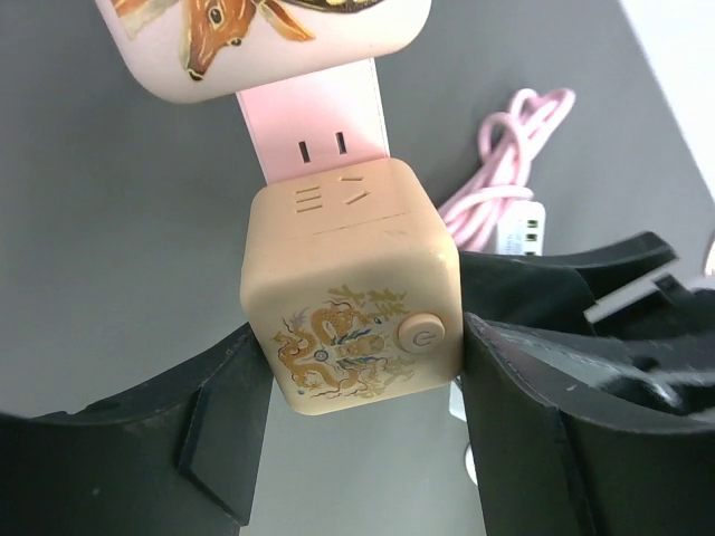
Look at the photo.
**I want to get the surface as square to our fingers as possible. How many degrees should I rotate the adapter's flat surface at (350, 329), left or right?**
Turn it left by 10°.

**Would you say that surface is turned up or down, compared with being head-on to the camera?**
Down.

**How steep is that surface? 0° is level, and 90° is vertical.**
32°.

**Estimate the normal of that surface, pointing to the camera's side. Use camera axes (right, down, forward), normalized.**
x=0.14, y=0.48, z=-0.86

